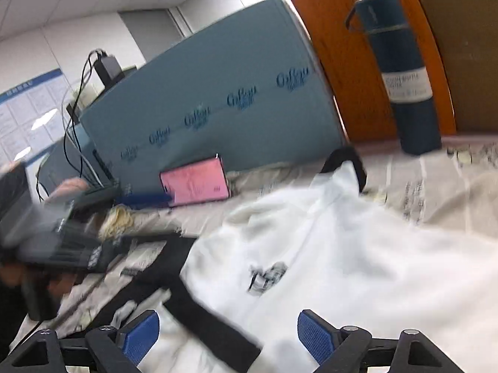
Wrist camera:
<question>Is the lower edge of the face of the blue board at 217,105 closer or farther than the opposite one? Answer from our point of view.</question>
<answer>Farther.</answer>
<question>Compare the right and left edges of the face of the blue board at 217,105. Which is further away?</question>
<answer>The left edge.</answer>
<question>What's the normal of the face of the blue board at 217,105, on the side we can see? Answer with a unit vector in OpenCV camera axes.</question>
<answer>[-0.21, 0.43, -0.88]</answer>
